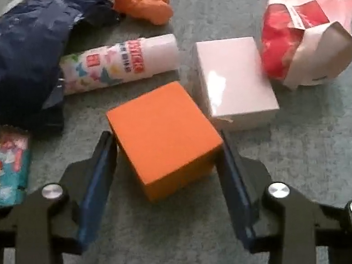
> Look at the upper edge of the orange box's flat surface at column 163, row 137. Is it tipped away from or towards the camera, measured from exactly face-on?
away
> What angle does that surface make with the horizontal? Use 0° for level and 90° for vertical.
3 degrees
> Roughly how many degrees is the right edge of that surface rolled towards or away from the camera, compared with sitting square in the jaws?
2 degrees towards
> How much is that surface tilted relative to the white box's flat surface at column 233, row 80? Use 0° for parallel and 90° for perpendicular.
4 degrees
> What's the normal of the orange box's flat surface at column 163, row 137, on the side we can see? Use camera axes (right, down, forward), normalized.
(0.00, -0.47, -0.88)
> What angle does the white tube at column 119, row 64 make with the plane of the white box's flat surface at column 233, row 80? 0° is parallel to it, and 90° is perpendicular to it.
0 degrees
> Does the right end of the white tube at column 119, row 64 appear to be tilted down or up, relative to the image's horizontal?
up
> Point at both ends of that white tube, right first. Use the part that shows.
column 178, row 50 and column 60, row 79
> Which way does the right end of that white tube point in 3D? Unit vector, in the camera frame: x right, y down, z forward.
(0.96, -0.26, 0.11)
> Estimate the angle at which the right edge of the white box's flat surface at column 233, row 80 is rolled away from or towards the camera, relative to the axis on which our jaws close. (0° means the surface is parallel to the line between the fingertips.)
2 degrees towards
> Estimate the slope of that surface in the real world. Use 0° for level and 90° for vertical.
2 degrees
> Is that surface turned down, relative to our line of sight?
no
